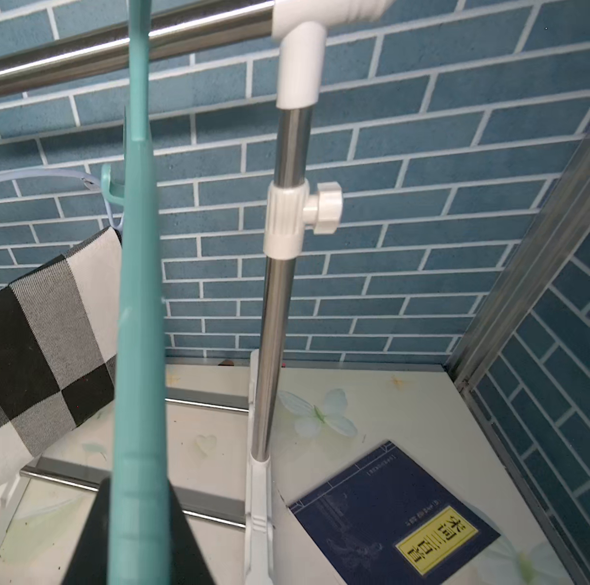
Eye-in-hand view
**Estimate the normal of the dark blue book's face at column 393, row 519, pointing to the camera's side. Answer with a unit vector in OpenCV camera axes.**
x=0.09, y=-0.80, z=-0.59

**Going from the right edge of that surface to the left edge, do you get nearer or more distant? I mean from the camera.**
nearer

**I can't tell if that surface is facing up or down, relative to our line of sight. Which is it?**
up

